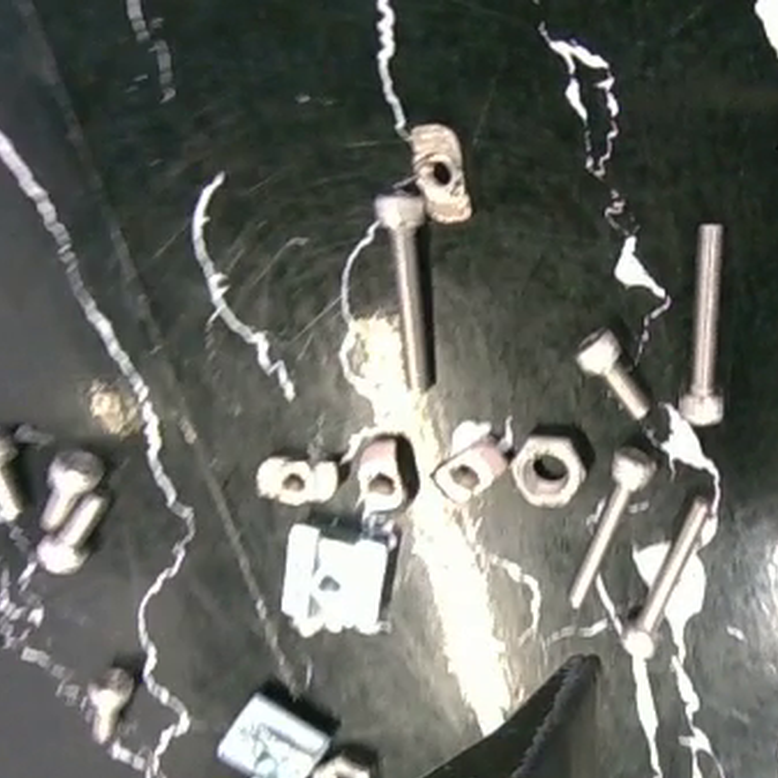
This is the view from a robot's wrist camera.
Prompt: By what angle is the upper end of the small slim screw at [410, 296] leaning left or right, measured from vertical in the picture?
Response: Left by 6°

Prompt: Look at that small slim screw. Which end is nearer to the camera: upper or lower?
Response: The upper end

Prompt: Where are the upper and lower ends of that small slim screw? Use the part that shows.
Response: [400, 195] and [419, 391]

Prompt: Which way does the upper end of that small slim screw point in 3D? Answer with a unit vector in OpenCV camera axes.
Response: [-0.08, -0.96, -0.26]

